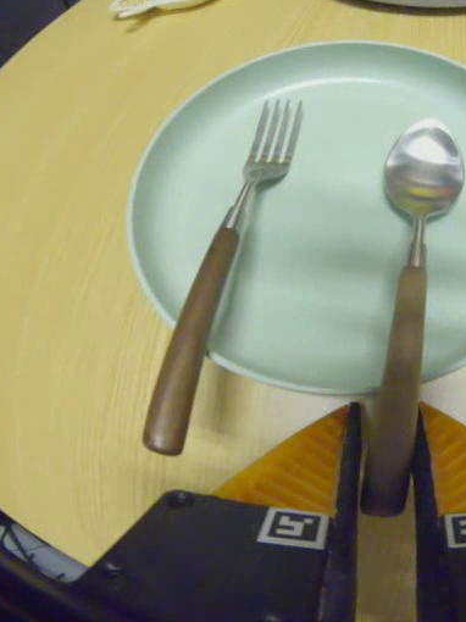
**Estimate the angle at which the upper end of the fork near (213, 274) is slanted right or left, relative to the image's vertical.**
22° right

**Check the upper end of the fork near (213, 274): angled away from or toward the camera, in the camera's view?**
away

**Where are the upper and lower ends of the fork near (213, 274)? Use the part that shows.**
(300, 102) and (160, 453)

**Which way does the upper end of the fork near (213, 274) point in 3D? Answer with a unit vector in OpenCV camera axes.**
x=0.25, y=-0.85, z=0.46

